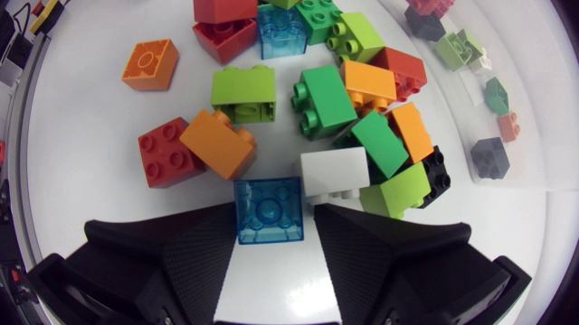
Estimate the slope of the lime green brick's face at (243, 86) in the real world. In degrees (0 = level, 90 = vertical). 1°
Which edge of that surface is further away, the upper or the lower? the upper edge
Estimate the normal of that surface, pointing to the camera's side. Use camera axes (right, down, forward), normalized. (0.08, -0.10, -0.99)
